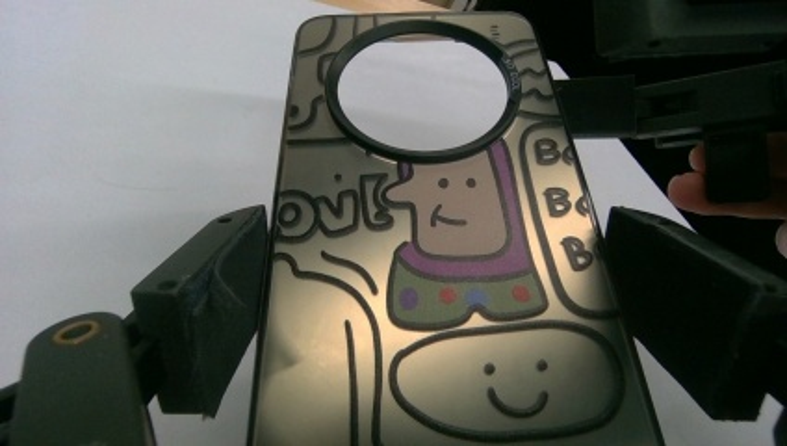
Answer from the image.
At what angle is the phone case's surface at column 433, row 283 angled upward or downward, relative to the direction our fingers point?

Up by 45°.

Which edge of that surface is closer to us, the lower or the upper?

Lower.

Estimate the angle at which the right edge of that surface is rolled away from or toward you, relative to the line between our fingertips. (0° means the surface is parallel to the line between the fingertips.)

Toward by 1°.

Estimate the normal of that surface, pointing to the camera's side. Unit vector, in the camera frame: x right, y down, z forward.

[-0.02, -0.44, -0.90]

